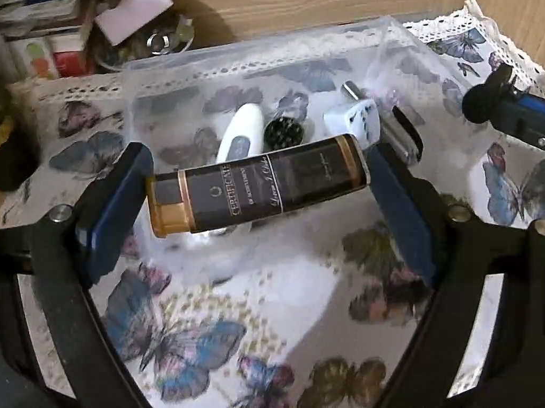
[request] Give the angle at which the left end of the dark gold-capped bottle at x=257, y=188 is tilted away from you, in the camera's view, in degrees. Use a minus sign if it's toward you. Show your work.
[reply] Ends: left x=149, y=210; right x=364, y=157
Axis, right to left (right, down, forward): (-0.96, 0.26, -0.13)
Result: -7
